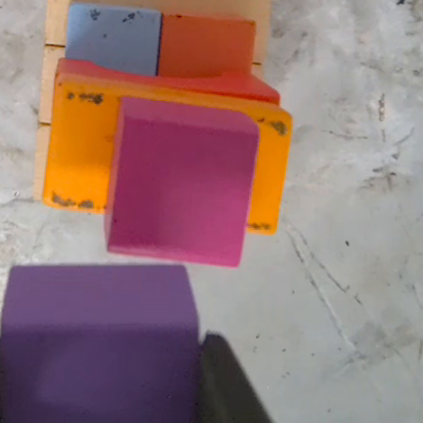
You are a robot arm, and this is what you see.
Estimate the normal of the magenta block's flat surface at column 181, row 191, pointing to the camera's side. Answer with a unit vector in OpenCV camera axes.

(0.22, 0.36, -0.91)

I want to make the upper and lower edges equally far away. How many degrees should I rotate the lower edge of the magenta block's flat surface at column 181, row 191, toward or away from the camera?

Turn it 20° toward the camera

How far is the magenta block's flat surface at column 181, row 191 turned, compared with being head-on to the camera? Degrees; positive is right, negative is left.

11

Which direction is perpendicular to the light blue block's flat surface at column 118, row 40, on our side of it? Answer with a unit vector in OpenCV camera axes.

(0.20, 0.33, -0.92)

